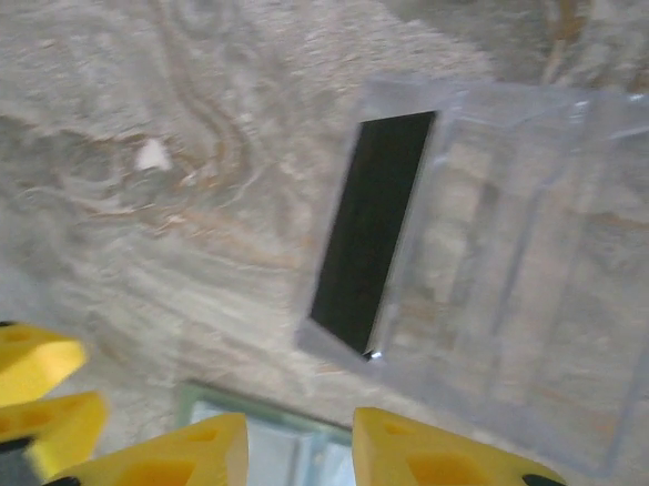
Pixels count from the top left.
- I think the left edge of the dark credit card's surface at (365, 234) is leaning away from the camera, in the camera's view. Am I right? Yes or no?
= Yes
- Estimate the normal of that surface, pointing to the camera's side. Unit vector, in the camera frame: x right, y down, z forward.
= (-0.85, -0.21, -0.48)
